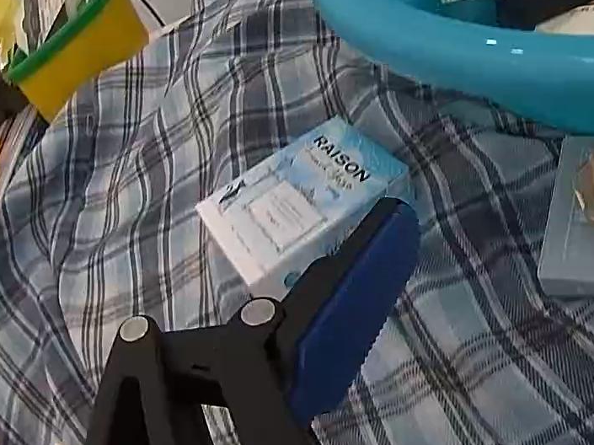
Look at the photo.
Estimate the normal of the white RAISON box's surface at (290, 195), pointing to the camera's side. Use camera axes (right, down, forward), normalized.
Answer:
(-0.29, -0.64, -0.71)
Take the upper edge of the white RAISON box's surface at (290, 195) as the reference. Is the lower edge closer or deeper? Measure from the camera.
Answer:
closer
